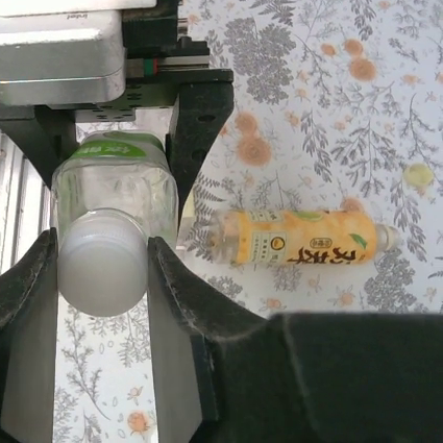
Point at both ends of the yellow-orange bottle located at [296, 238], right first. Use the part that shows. [399, 238] and [208, 239]
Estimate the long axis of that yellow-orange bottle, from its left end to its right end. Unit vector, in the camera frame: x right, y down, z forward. x=0.97, y=-0.01, z=0.26
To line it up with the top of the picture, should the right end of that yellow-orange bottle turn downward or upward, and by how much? 0 degrees
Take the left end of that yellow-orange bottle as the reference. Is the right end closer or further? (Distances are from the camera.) further
